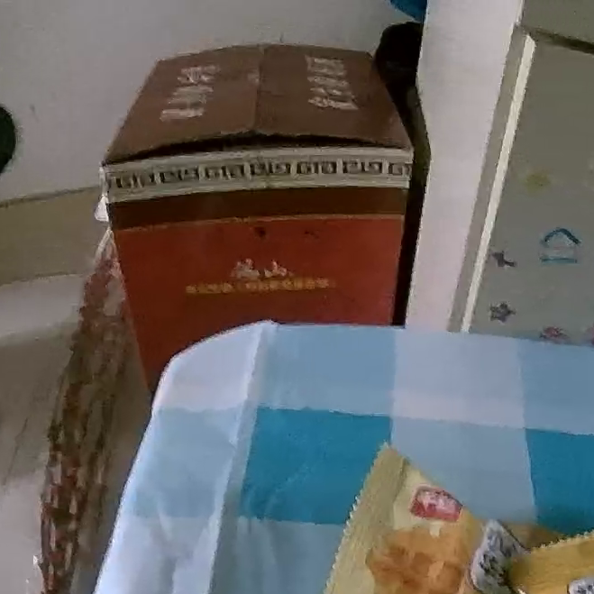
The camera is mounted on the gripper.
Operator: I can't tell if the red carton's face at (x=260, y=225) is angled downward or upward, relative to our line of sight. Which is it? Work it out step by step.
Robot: Normal (right, down, forward): x=0.02, y=0.56, z=-0.83
Result: Down.
